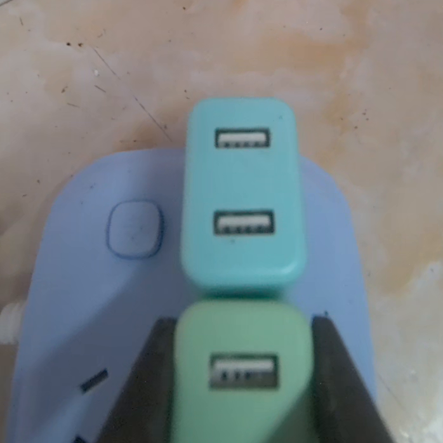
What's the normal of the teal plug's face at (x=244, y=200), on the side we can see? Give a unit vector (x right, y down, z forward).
x=0.03, y=-0.31, z=-0.95
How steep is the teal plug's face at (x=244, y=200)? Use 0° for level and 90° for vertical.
5°
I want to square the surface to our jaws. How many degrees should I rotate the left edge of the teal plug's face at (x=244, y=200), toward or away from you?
turn it 4° away from me
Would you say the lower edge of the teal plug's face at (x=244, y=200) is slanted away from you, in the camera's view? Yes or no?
no
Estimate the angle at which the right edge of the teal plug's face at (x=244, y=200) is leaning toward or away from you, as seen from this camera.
5° away
